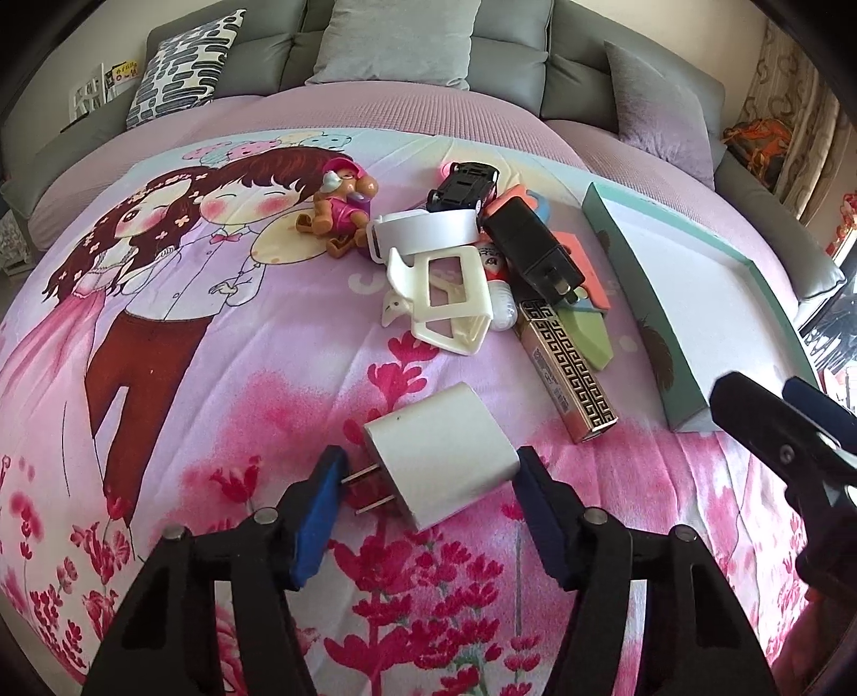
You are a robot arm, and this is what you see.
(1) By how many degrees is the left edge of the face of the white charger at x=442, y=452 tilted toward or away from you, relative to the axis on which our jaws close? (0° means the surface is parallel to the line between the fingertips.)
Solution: Toward me by 4 deg
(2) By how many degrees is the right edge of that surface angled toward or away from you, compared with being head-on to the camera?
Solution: Away from me by 8 deg
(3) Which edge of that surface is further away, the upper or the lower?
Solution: The upper edge
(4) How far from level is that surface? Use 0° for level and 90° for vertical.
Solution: 3 deg
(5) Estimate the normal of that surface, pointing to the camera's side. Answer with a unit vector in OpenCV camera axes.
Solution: [0.09, -0.63, -0.77]
